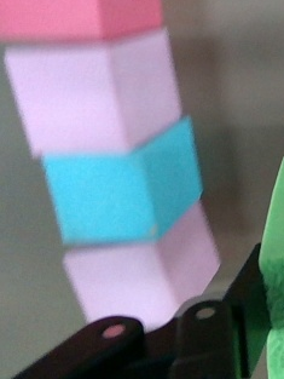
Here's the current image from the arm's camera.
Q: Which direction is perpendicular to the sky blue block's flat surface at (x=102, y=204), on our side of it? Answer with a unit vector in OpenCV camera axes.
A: [-0.46, 0.46, -0.75]
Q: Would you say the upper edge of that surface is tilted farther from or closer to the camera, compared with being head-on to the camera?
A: closer
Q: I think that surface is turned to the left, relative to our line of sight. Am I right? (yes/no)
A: yes
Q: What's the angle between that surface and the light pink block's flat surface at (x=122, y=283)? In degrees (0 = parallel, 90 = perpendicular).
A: 1 deg
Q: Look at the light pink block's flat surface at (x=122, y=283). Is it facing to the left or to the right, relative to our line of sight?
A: left
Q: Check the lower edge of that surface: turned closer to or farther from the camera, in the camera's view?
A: farther
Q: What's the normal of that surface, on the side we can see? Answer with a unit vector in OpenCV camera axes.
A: [-0.46, 0.45, -0.76]
